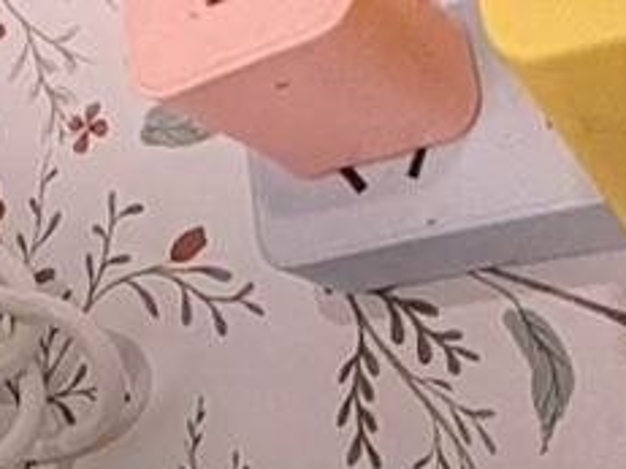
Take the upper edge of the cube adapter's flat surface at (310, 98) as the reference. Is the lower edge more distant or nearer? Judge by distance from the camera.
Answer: more distant
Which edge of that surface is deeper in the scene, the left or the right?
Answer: the right edge
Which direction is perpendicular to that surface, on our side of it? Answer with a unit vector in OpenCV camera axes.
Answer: [0.07, 0.93, -0.35]
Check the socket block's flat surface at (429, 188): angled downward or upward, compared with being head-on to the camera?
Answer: upward
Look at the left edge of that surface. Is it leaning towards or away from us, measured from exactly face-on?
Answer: away from us
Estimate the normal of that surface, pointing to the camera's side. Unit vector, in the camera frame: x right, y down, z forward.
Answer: [-0.52, -0.24, -0.82]
